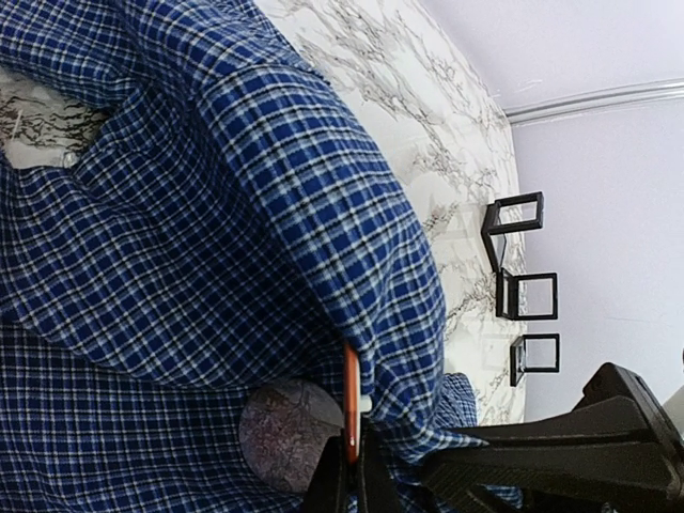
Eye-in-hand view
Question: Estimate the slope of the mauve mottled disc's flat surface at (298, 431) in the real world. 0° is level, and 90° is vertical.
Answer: 67°.

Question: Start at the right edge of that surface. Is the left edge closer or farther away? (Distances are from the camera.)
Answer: Farther away.

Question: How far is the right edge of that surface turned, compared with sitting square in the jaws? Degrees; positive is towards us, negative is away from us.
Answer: 14

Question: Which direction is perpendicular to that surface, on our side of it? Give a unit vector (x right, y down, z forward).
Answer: (-0.28, -0.36, -0.89)

